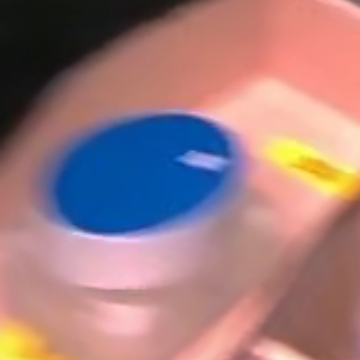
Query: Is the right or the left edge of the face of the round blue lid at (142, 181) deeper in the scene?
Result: Left
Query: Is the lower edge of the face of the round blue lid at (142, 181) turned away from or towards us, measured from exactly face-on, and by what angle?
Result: Towards by 34 degrees
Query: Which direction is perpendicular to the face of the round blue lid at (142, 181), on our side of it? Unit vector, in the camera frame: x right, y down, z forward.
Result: [-0.14, -0.55, -0.82]
